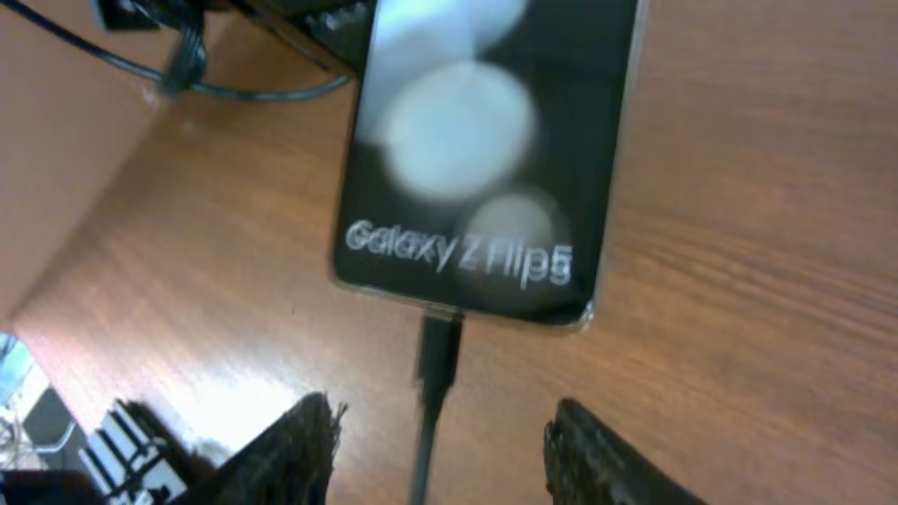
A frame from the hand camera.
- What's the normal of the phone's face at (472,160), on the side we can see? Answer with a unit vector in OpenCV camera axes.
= (-0.37, -0.09, -0.93)
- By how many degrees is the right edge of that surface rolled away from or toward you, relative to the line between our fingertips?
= toward me by 22°
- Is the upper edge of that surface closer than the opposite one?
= no
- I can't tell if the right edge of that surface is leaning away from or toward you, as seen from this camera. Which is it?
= toward me
